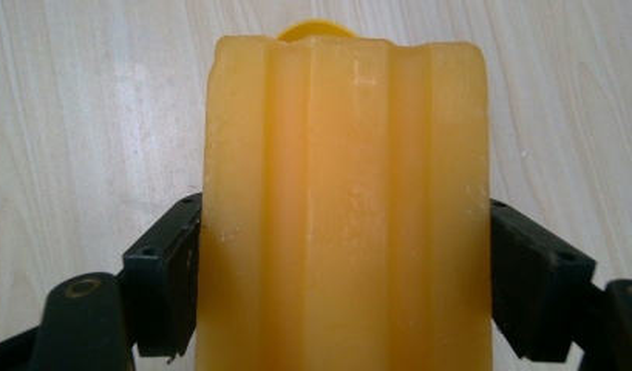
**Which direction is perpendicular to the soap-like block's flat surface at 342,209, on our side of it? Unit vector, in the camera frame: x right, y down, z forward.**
x=0.02, y=-0.07, z=-1.00

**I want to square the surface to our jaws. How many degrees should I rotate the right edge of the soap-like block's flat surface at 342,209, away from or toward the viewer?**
turn it away from the viewer by 1 degree

